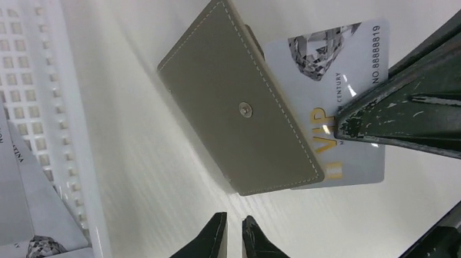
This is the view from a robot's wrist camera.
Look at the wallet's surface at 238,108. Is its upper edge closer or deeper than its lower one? closer
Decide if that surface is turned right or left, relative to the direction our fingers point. left
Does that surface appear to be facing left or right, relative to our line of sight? left
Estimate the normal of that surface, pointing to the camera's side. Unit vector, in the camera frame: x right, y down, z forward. (-0.62, 0.50, -0.60)
